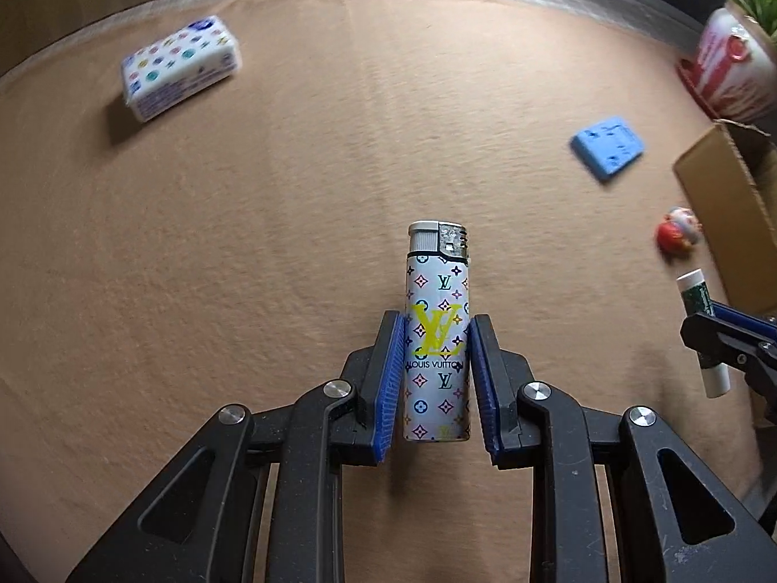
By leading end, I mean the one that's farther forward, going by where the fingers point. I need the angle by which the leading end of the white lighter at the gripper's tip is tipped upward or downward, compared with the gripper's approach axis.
47 deg up
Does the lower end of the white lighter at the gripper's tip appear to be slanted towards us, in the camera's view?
yes
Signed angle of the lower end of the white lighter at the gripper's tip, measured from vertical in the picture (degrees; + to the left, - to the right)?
2
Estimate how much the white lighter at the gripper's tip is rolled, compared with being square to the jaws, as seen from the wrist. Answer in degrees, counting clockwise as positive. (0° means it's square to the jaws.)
2
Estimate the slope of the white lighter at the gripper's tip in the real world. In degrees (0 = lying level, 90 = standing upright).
1 deg
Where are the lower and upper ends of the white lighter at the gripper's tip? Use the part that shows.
(x=433, y=441) and (x=439, y=221)
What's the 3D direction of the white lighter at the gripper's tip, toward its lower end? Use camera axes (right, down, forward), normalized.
[-0.08, 0.95, -0.30]
